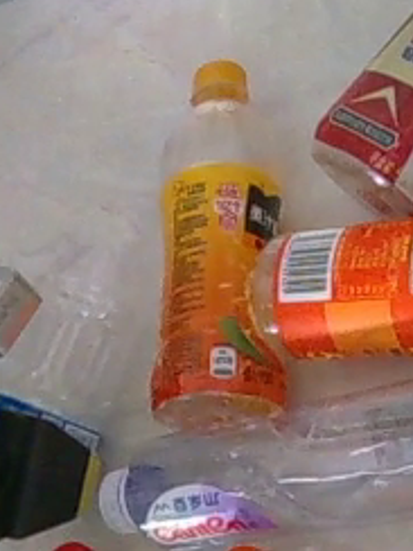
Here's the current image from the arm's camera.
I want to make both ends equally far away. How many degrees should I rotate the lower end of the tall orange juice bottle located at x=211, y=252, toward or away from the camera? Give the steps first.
Ends: lower x=209, y=430; upper x=213, y=62
Axis, upper to lower (right, down, forward): (-0.01, 0.85, -0.53)
Result: Turn it 35 degrees away from the camera
